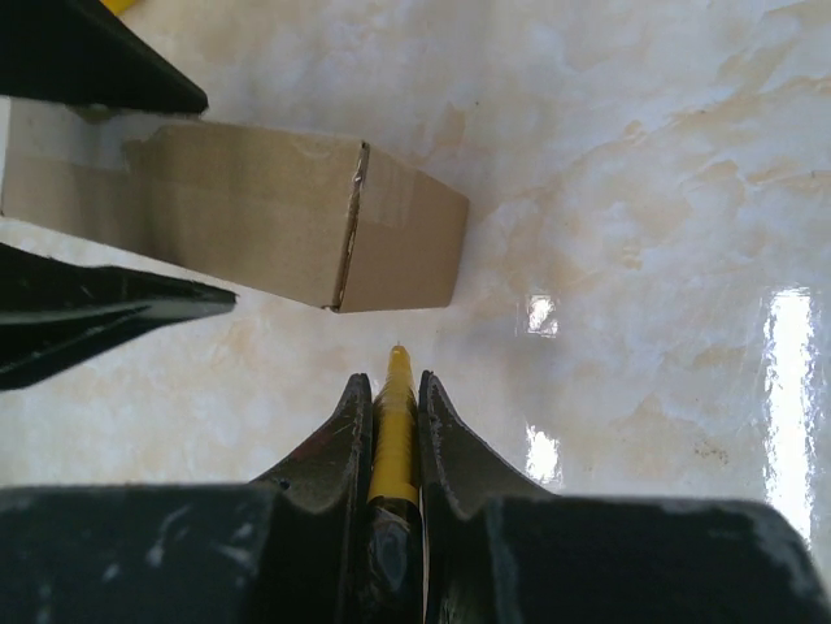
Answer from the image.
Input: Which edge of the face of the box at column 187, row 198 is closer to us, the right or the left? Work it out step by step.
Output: Normal (right, down, forward): (-0.43, 0.06, -0.90)
Result: Right
